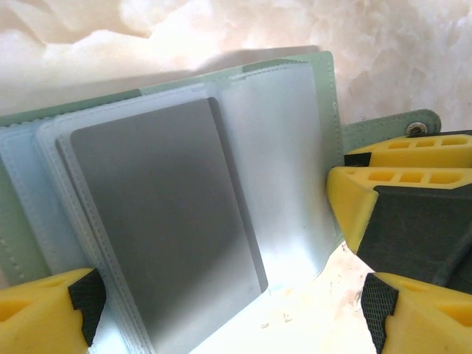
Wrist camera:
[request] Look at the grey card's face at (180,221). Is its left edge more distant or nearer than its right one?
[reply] nearer
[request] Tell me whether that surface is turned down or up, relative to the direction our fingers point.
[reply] up
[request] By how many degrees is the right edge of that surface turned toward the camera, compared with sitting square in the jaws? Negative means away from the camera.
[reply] -37
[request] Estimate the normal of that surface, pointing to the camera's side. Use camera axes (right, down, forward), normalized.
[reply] [0.60, 0.06, -0.80]
